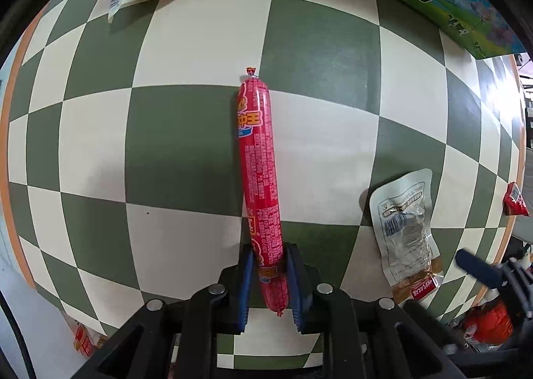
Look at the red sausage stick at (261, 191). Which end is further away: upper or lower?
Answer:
the lower end
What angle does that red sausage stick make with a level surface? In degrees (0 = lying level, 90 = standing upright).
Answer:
3°
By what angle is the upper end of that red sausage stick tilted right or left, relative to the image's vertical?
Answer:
left by 6°
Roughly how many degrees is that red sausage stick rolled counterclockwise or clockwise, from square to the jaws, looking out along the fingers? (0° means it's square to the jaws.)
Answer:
counterclockwise by 6°
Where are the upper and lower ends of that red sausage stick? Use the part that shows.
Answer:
(249, 67) and (275, 316)
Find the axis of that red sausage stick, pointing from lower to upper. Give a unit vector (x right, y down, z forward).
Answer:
x=-0.10, y=-0.98, z=-0.17
